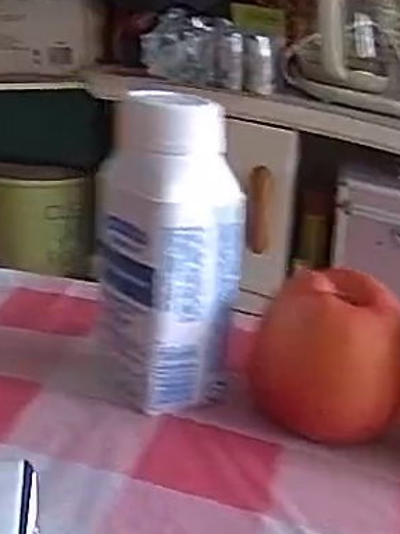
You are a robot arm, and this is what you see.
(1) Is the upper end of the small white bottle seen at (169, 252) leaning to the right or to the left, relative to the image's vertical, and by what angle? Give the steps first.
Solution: Ends: upper (169, 91); lower (161, 415)
Result: 1 degree to the right
